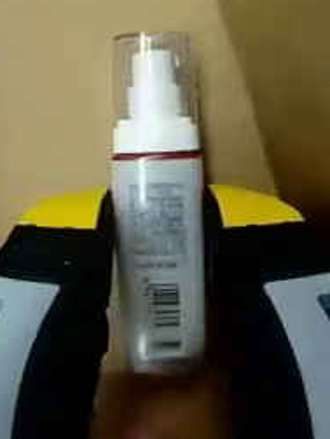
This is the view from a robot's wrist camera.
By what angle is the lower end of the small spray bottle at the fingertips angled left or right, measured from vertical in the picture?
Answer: right by 2°
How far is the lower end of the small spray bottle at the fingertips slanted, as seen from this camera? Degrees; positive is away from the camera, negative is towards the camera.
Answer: 3
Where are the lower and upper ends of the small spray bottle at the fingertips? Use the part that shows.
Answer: [165, 372] and [151, 33]
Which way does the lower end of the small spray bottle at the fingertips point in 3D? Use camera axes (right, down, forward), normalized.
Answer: x=0.04, y=1.00, z=0.09
